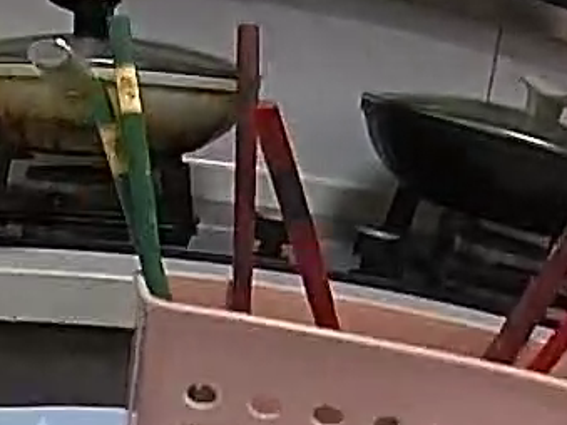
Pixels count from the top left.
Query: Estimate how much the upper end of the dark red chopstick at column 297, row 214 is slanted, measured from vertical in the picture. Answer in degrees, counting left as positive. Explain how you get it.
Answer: Ends: upper column 262, row 101; lower column 328, row 330
Result: 16
